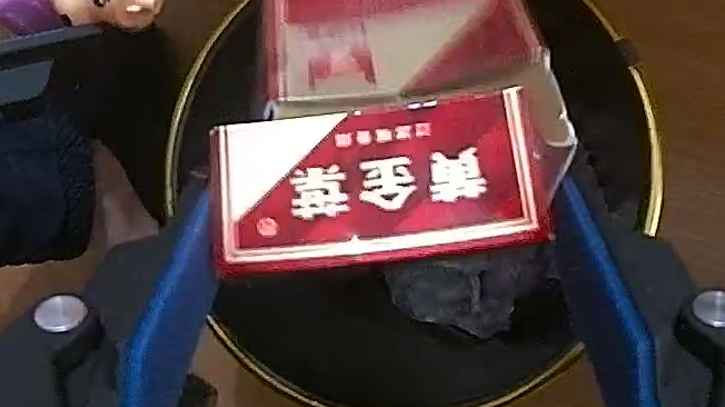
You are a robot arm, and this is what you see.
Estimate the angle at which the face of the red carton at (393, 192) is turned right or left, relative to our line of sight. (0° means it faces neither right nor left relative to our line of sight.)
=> 5 degrees left
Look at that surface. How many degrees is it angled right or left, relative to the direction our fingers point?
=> 7 degrees left
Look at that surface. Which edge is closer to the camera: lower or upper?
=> lower
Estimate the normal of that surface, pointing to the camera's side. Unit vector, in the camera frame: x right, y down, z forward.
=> [-0.12, -0.21, -0.97]
